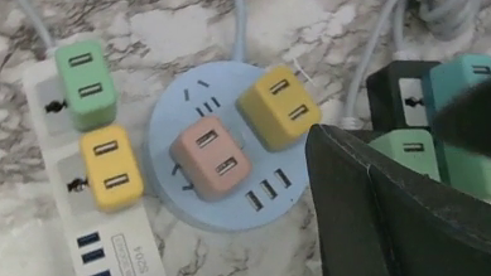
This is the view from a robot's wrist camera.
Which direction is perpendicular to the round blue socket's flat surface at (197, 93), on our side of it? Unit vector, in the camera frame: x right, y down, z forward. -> x=0.29, y=-0.20, z=-0.94
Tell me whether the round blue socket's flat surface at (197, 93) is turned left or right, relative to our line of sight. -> Right.
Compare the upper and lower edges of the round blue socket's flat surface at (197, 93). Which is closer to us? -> The lower edge.
